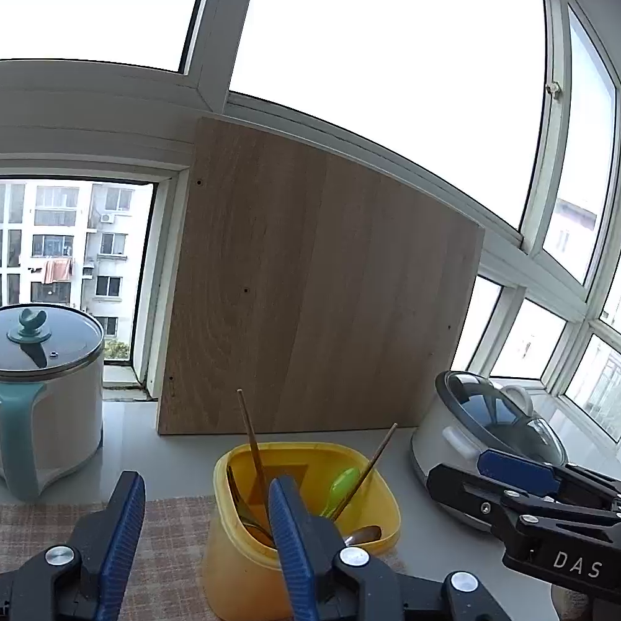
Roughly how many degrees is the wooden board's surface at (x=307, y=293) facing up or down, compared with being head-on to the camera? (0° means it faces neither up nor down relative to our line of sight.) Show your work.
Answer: Normal (right, down, forward): [0.50, 0.25, -0.83]
Result: 14 degrees down
